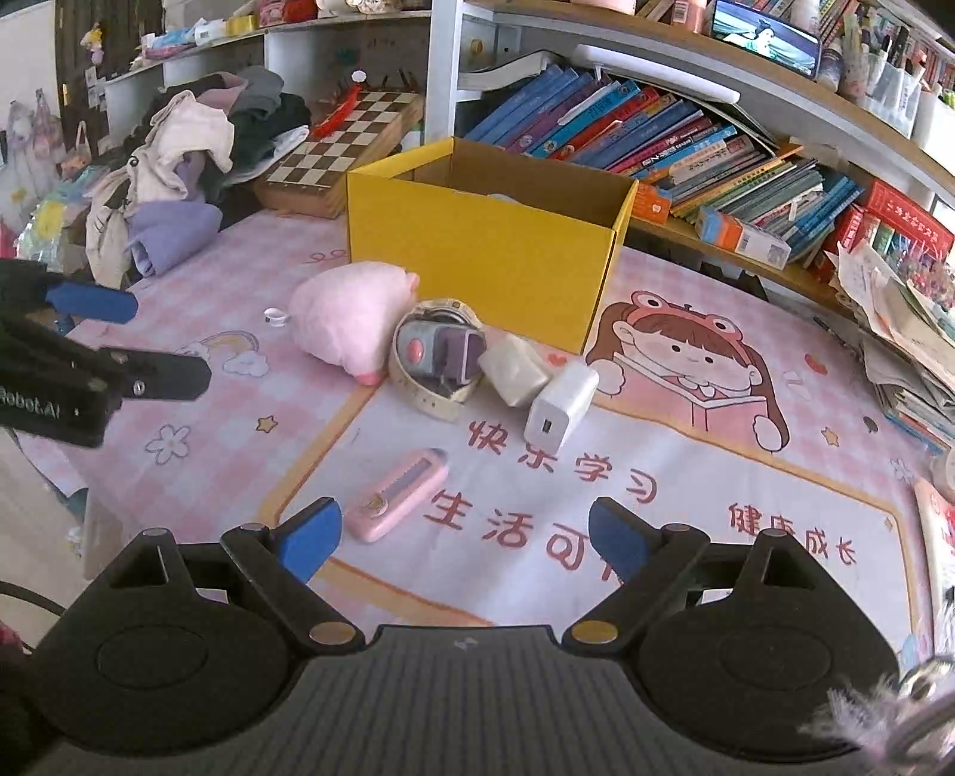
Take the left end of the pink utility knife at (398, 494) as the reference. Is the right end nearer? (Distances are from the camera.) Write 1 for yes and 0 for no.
0

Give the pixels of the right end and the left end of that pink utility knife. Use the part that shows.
(443, 452) and (352, 537)

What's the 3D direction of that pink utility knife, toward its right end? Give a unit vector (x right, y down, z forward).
[0.57, -0.50, 0.65]

